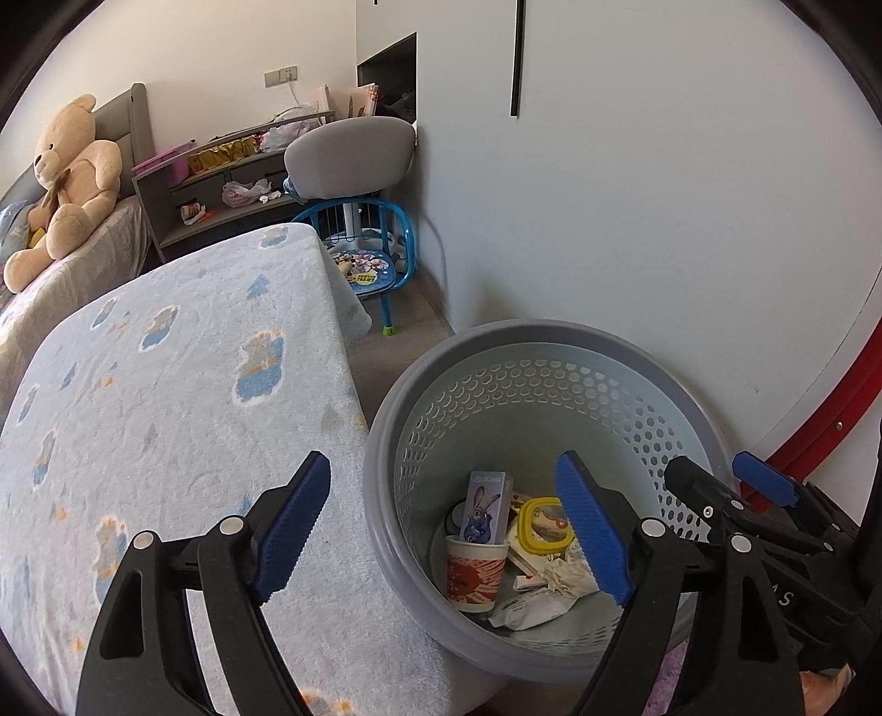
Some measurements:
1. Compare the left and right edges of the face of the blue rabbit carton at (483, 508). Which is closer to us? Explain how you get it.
Normal (right, down, forward): (-0.48, -0.50, -0.72)
Result: The right edge
